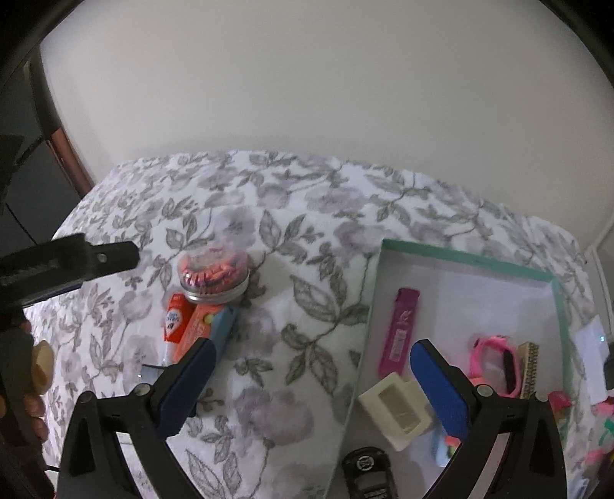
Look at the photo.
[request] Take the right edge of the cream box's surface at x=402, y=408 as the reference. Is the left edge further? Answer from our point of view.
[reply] no
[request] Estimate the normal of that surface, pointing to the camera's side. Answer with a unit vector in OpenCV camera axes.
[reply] x=0.13, y=-0.74, z=-0.66
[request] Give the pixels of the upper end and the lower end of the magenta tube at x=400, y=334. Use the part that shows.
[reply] x=410, y=287 and x=386, y=380
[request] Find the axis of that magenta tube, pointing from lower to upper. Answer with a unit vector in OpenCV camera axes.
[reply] x=0.39, y=-0.74, z=0.54
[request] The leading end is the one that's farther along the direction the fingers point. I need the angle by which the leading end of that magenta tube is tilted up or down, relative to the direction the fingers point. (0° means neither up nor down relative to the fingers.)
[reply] 44° up
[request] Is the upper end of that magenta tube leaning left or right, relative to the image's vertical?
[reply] right
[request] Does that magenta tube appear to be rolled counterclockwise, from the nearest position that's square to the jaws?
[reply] no
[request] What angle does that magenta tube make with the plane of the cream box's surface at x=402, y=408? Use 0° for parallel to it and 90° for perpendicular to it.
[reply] 14°
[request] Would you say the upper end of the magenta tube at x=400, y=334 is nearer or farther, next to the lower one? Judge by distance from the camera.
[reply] farther
